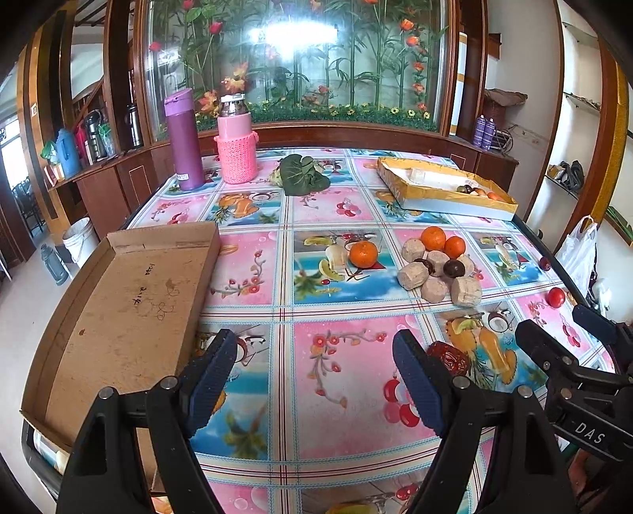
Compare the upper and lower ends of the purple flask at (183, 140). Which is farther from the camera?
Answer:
lower
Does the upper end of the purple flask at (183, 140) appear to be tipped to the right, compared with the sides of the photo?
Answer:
nope
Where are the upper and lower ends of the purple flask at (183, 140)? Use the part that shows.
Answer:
(177, 90) and (192, 189)
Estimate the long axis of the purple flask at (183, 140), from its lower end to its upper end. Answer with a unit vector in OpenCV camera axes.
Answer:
x=0.04, y=-0.76, z=-0.65
